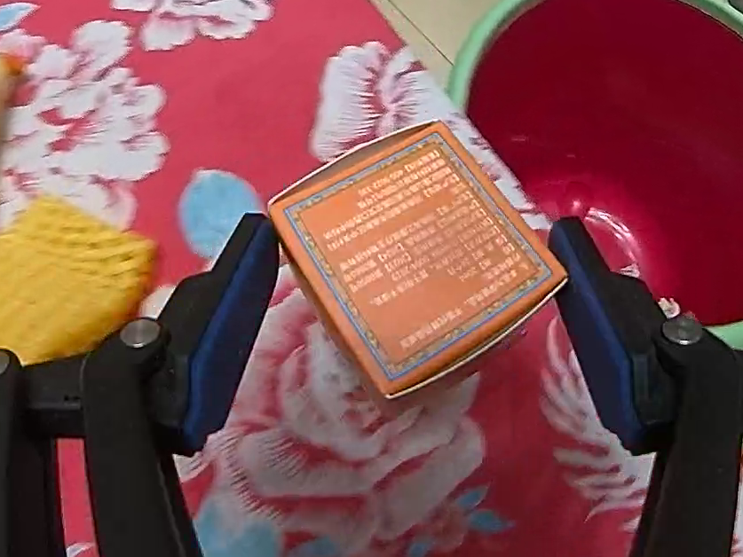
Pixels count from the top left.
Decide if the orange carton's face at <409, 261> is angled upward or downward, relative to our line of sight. Up
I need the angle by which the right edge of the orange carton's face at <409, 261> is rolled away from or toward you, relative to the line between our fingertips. Away by 1°
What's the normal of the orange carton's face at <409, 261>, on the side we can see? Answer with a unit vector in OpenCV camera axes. x=-0.04, y=-0.33, z=-0.94
